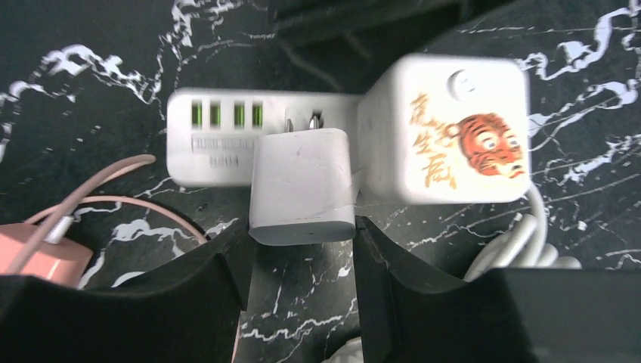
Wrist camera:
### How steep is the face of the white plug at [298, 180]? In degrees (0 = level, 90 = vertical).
23°

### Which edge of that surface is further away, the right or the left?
left

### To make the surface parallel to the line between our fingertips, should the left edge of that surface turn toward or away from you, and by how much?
turn it toward me by 5°

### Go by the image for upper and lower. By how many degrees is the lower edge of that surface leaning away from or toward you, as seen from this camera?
toward by 22°

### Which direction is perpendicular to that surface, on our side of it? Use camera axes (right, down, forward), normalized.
[-0.07, -0.38, -0.92]

